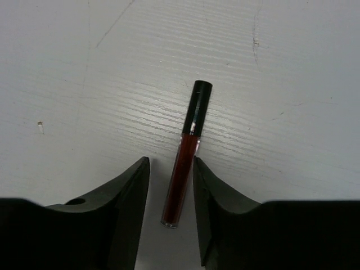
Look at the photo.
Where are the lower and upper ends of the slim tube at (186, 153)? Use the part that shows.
(168, 227) and (203, 81)
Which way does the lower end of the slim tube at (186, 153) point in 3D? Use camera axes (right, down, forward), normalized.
(-0.24, 0.97, -0.02)
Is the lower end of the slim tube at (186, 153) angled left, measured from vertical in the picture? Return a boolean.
true
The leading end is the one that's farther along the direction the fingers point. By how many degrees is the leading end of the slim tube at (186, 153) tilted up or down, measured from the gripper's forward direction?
up by 39 deg
